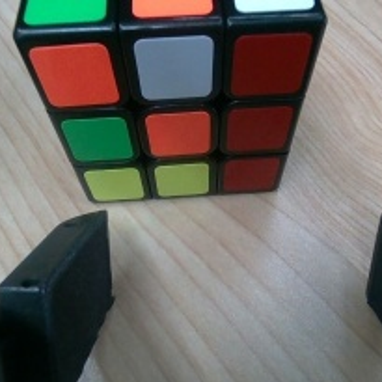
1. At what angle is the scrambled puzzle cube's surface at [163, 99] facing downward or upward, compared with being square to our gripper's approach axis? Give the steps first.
Normal (right, down, forward): (0.07, 0.83, -0.56)
Fingers: (0.02, -0.23, 0.97)
Result: 43 deg downward.
